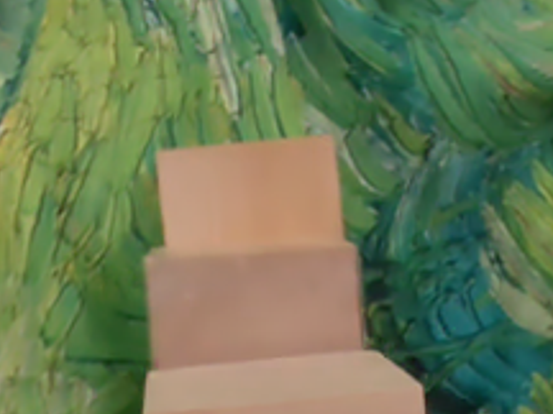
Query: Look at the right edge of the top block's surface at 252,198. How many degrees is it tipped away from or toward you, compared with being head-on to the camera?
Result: 1 deg away from me.
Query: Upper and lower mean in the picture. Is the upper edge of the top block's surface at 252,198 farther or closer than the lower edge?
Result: Farther.
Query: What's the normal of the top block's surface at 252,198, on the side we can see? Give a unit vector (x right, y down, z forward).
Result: x=0.04, y=-0.16, z=-0.99
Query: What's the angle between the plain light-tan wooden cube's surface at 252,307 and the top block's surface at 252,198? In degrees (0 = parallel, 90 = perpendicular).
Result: 4 deg.
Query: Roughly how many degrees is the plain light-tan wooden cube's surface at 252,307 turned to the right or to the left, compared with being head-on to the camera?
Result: 1 deg to the right.
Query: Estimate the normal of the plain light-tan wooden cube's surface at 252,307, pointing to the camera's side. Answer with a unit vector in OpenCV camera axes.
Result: x=0.03, y=-0.10, z=-0.99
